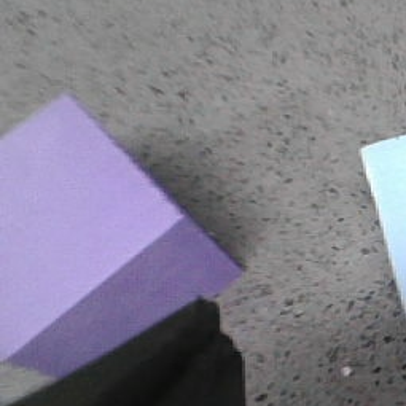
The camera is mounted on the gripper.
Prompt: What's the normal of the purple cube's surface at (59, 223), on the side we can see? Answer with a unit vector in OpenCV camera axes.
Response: (-0.33, -0.37, -0.87)

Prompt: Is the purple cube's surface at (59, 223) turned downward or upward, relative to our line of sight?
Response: upward

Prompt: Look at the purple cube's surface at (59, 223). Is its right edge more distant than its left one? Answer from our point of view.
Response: no

